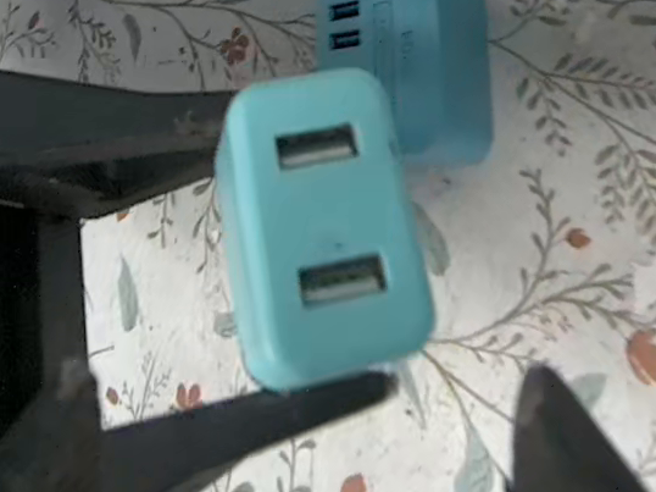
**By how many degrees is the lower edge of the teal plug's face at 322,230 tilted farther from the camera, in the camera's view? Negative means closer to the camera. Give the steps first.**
Normal (right, down, forward): [0.15, -0.13, -0.98]
Result: -8

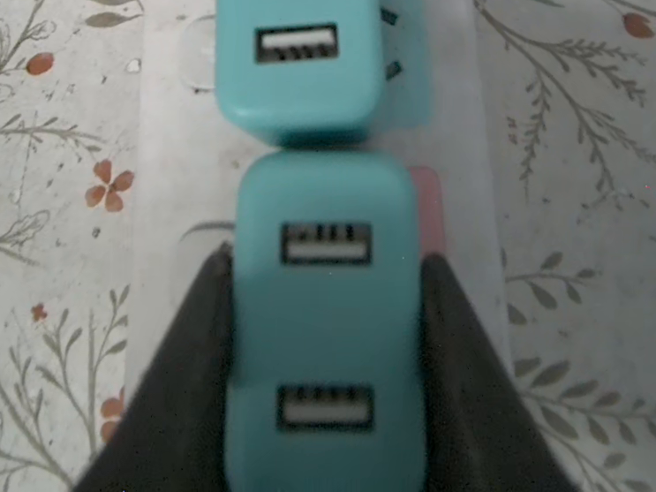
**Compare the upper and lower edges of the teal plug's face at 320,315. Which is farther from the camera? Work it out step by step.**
Normal (right, down, forward): [-0.05, 0.12, -0.99]
Result: the lower edge

